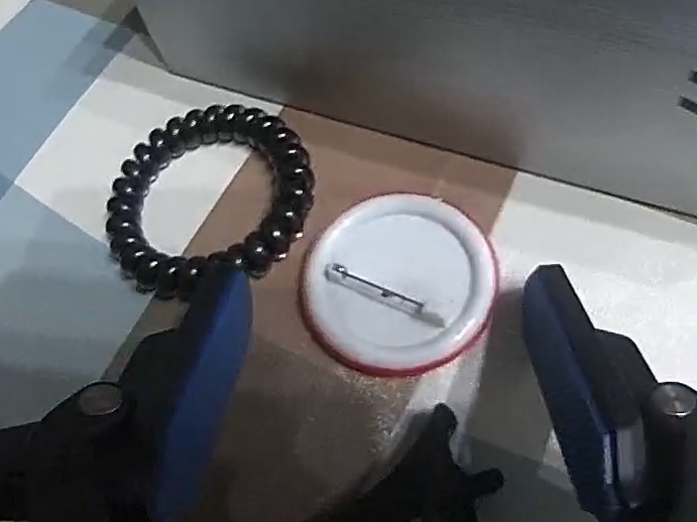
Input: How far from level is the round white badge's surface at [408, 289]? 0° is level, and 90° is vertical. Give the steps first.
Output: Normal (right, down, forward): x=-0.13, y=-0.41, z=-0.90
Up: x=-0.15, y=-0.40, z=-0.90
Result: 2°.
